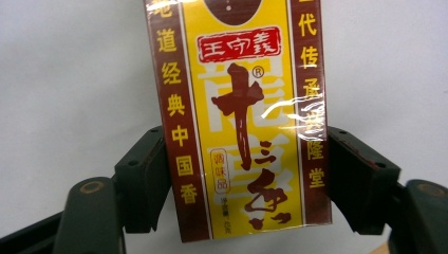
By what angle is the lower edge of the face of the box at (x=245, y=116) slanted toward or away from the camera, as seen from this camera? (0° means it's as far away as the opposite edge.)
Away from the camera by 7 deg

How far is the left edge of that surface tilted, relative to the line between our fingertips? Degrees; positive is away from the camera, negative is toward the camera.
-1

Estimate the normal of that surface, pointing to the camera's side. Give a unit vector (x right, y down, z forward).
(0.02, 0.16, -0.99)

